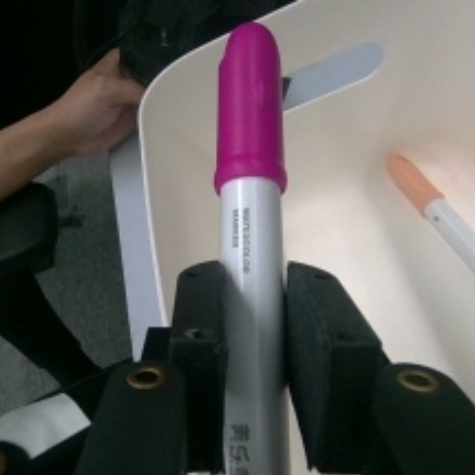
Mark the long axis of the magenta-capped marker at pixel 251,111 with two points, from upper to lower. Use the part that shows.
252,22 and 250,191
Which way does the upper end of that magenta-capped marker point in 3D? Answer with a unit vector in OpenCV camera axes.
[0.02, -0.91, 0.42]
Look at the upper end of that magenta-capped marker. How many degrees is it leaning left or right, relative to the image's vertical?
0 degrees.
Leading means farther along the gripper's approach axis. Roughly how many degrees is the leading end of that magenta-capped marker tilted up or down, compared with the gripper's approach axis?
Up by 51 degrees.
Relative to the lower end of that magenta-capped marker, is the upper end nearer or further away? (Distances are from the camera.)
Further away.
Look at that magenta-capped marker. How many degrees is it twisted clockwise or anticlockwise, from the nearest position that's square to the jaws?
Clockwise by 3 degrees.
